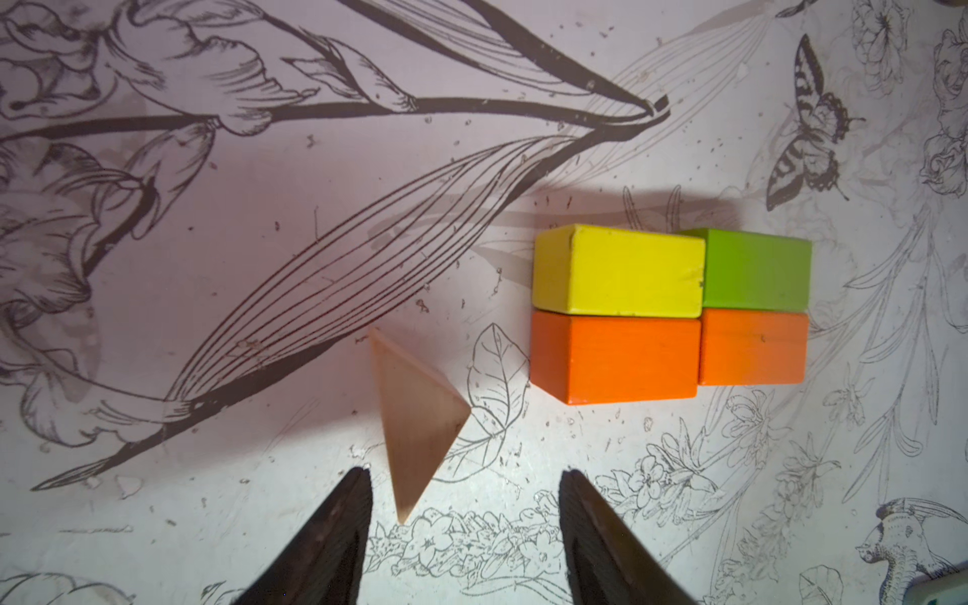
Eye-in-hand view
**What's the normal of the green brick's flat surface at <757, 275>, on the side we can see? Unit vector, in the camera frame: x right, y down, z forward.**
x=0.31, y=0.06, z=-0.95

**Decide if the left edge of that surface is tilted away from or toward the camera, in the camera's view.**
toward

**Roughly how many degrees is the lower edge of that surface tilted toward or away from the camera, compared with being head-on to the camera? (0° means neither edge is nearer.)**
away by 1°

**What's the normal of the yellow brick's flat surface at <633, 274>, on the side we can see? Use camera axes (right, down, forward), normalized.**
x=0.31, y=0.07, z=-0.95

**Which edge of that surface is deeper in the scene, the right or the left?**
right

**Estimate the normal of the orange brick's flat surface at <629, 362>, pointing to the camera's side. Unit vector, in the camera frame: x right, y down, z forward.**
x=0.31, y=0.05, z=-0.95

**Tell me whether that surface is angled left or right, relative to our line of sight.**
right

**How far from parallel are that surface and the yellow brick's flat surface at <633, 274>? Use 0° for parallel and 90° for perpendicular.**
1°

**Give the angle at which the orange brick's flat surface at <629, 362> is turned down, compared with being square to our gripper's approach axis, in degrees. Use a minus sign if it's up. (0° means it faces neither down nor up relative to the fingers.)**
-25

